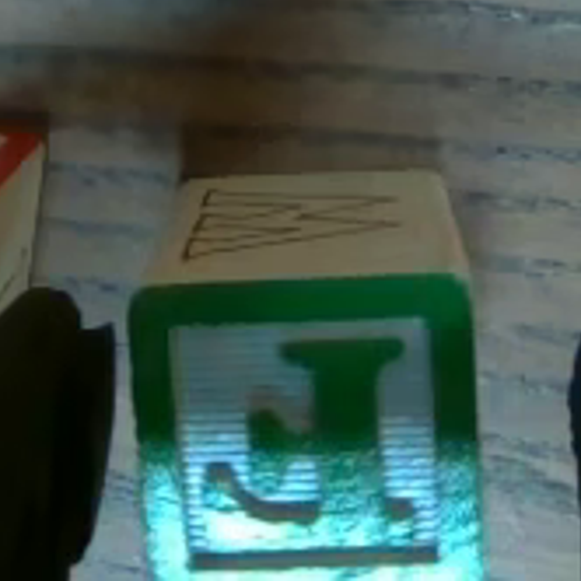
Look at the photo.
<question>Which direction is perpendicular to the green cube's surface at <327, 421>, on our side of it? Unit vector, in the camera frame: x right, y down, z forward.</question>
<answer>(-0.04, 0.34, -0.94)</answer>
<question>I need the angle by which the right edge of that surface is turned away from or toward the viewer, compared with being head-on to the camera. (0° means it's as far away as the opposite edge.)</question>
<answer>0°</answer>
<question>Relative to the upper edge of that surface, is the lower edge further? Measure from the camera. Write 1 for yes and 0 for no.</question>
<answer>1</answer>
